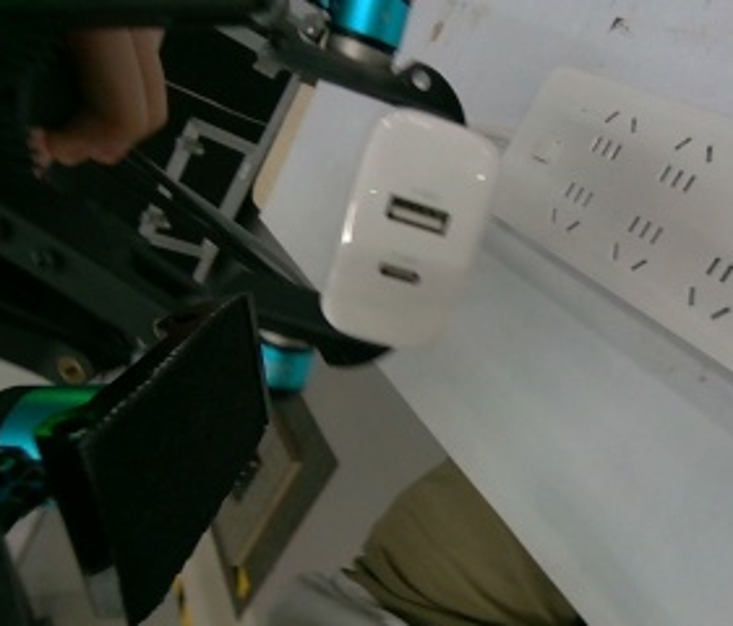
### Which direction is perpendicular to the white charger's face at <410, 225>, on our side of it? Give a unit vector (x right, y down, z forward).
[-0.04, 0.30, -0.95]

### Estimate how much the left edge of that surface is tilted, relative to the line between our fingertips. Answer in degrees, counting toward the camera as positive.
8

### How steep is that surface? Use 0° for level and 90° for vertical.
57 degrees.

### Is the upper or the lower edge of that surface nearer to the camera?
Upper.

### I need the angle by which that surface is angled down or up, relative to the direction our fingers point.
0 degrees.

